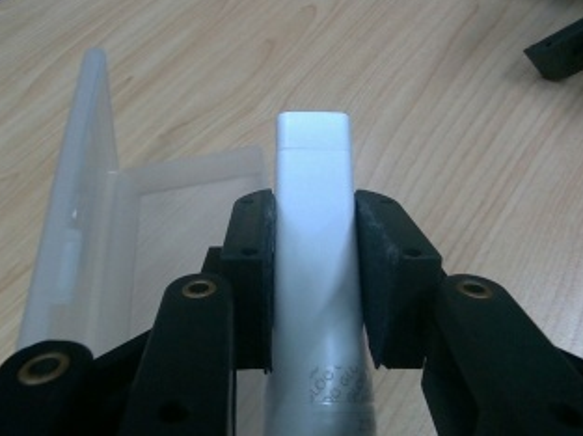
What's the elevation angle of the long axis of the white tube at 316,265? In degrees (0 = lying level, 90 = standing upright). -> 5°.
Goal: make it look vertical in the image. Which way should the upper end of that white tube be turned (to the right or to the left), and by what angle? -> Turn it 2° to the right.
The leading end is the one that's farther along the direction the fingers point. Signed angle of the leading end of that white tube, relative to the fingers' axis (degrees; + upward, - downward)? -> 47
